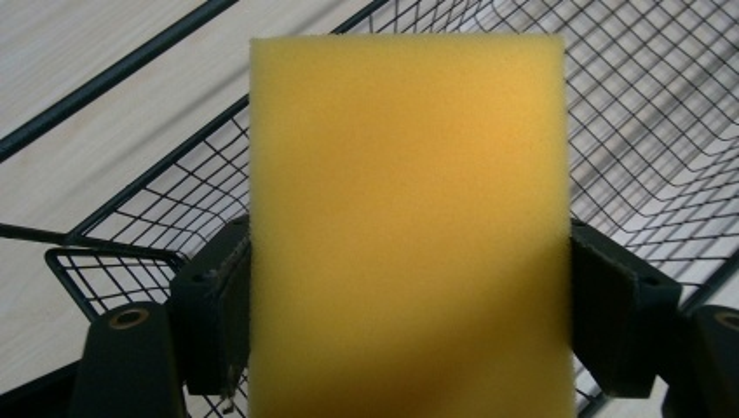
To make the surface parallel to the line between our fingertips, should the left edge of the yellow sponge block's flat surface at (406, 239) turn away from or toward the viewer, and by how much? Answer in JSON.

{"turn": "none", "degrees": 0}

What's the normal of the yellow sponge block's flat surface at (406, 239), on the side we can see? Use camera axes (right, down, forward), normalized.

[0.01, 0.02, -1.00]

